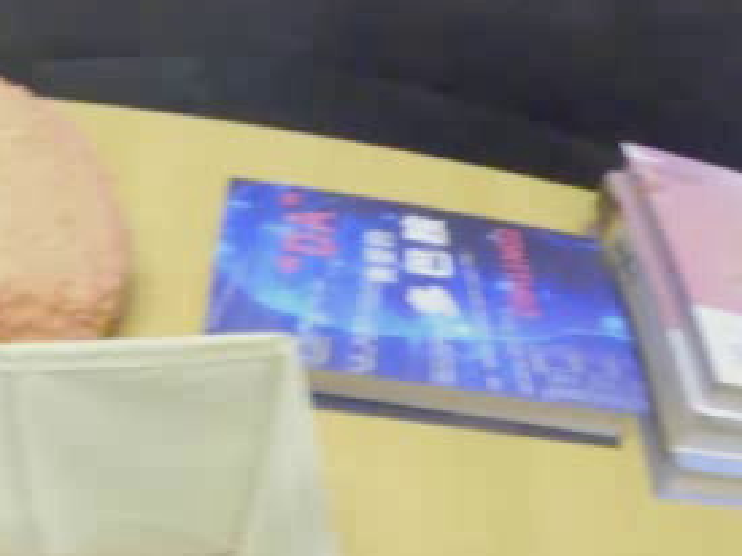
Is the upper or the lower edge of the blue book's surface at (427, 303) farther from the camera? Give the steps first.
Normal (right, down, forward): x=0.21, y=-0.71, z=-0.67
Result: upper
